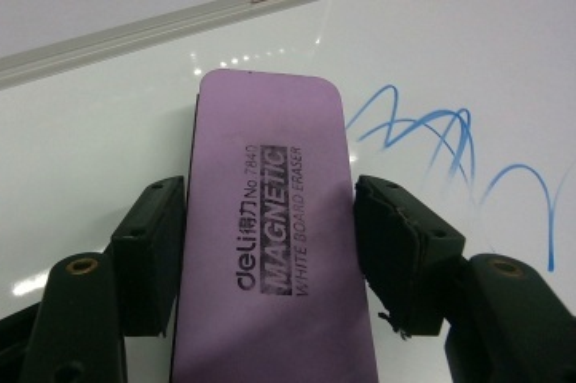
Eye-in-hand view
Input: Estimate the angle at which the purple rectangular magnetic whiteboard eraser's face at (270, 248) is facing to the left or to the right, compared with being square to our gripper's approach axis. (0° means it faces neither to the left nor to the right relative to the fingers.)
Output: 6 degrees right.
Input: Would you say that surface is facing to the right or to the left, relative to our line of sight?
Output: Right.
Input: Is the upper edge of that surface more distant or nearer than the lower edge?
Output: More distant.
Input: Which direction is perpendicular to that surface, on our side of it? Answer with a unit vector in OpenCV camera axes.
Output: (0.20, -0.43, -0.88)
